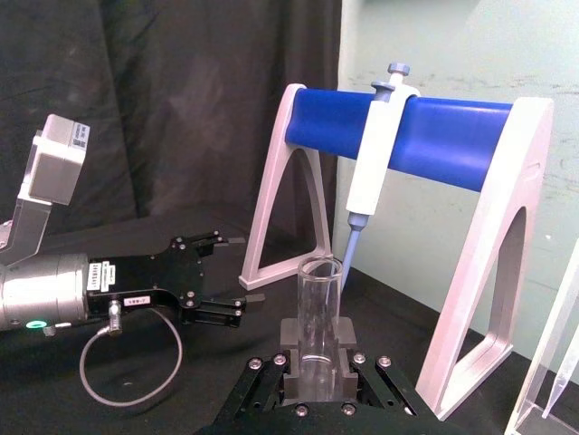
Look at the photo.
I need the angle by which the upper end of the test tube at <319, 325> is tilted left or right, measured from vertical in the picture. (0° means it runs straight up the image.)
left by 3°
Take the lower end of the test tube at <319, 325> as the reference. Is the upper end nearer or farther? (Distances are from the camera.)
nearer
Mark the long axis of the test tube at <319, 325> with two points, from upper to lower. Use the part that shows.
<315, 256> and <323, 401>
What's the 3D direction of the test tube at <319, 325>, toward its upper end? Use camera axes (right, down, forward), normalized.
x=-0.07, y=-0.98, z=-0.21
